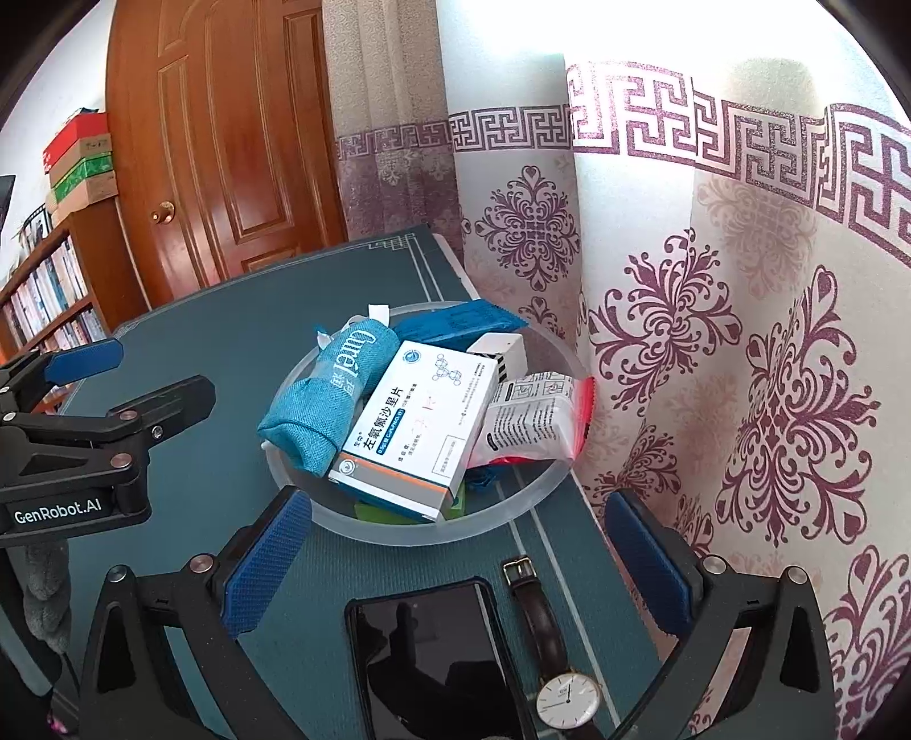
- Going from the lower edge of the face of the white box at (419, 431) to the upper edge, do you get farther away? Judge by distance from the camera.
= yes
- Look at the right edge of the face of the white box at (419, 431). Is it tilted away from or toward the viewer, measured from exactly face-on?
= toward
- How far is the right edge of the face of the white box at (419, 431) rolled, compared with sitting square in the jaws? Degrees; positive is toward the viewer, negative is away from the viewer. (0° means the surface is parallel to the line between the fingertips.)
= 5
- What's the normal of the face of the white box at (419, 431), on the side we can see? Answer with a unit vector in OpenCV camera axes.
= [-0.08, -0.63, -0.77]
